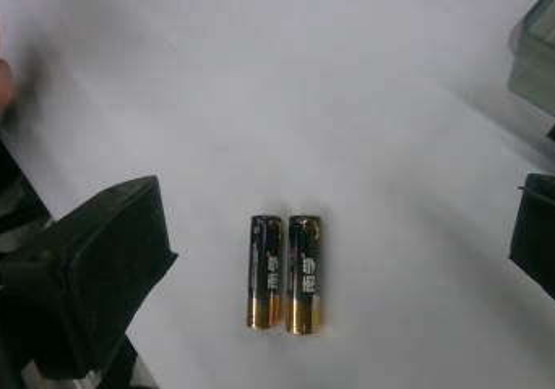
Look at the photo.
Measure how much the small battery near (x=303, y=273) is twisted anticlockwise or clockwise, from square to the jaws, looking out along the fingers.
clockwise by 2°
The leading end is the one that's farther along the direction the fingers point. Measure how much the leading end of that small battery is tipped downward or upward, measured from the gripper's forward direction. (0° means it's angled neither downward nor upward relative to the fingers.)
upward by 66°
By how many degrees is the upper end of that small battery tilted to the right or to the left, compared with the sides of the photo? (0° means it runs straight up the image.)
to the right by 2°
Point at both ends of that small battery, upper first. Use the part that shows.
(x=305, y=216) and (x=301, y=334)
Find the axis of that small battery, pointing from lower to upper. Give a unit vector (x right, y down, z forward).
(0.05, -0.99, 0.11)
